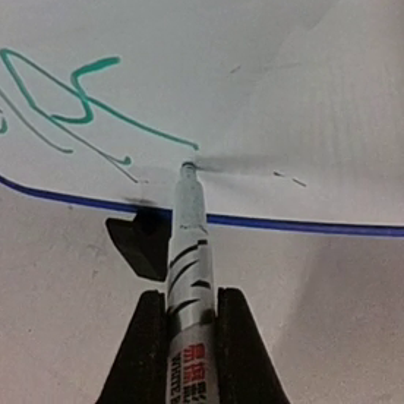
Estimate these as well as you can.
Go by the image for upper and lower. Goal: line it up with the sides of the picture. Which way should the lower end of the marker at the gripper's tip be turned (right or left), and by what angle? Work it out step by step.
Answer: Ends: lower (192,403); upper (190,163)
Result: 0 degrees
